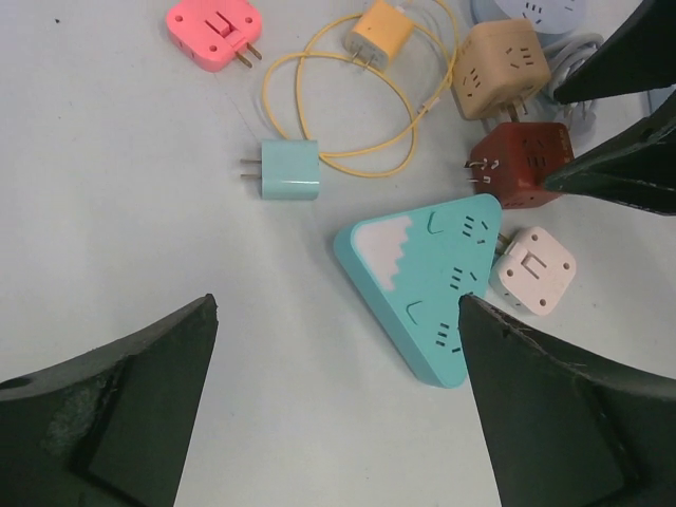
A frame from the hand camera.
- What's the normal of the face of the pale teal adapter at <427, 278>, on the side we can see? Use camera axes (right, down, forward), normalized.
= x=0.36, y=-0.18, z=-0.91
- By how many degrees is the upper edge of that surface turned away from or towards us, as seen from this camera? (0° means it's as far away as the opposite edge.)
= Away by 9 degrees
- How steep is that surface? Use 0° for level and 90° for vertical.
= 11 degrees
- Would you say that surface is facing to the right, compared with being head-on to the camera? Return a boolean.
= True
